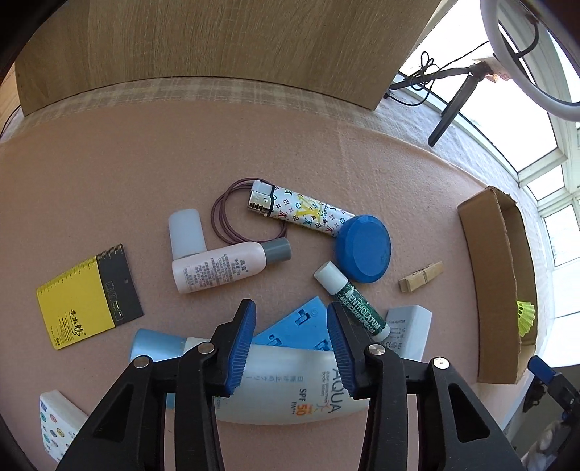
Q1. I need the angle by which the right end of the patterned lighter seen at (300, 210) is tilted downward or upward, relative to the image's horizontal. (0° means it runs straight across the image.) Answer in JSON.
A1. {"direction": "down", "degrees": 19}

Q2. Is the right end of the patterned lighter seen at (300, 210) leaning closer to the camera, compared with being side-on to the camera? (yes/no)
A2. No.

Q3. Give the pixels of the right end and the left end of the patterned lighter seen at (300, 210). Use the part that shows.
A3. (350, 227) and (249, 194)

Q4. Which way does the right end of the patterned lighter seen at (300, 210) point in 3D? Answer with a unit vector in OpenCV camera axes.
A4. x=0.93, y=0.28, z=0.23

